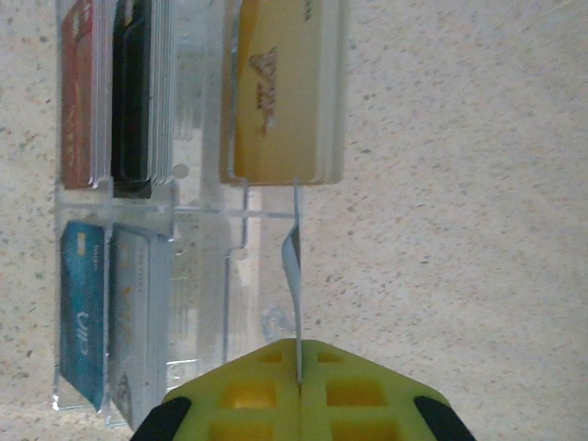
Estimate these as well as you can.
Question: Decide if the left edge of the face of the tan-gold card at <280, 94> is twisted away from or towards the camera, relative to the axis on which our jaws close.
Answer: away from the camera

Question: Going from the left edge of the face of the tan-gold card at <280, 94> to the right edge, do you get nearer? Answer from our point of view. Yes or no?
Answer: yes

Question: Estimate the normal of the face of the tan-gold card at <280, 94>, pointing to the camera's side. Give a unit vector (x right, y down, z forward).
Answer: (-0.65, 0.00, -0.76)

